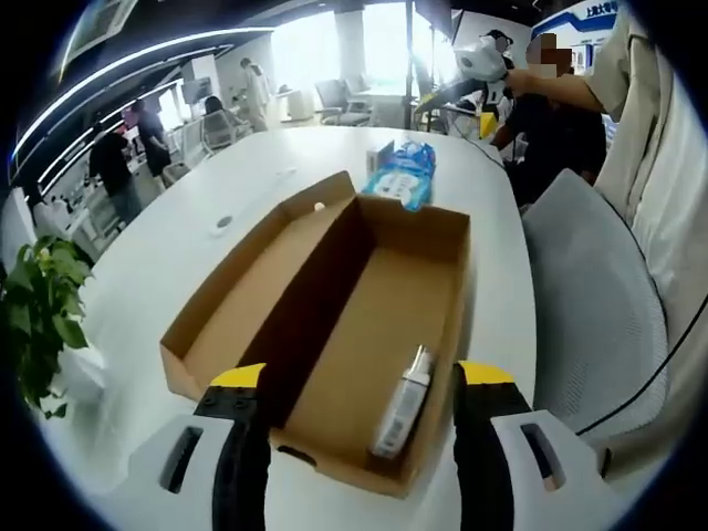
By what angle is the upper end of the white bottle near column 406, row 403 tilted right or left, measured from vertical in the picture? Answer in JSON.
{"direction": "right", "degrees": 23}

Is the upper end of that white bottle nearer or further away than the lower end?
further away

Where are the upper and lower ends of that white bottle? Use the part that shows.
column 428, row 347 and column 380, row 457

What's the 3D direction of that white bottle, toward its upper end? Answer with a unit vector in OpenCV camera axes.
x=0.46, y=-0.65, z=0.61

